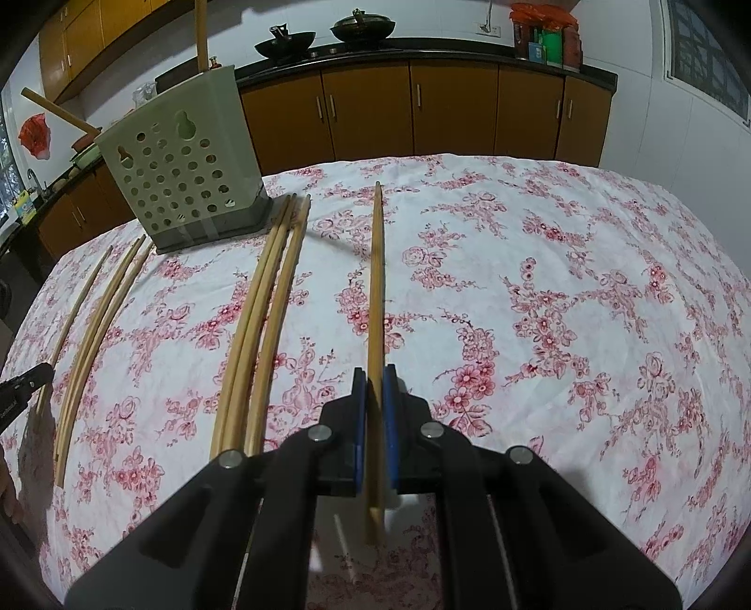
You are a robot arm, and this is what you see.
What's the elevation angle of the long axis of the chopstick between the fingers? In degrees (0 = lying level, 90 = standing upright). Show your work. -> Ends: upper <378, 182>; lower <372, 544>
Axis, lower to upper (right, down, forward): [0.01, -0.76, 0.65]
Up: [-0.08, -0.65, -0.76]
Result: 0 deg
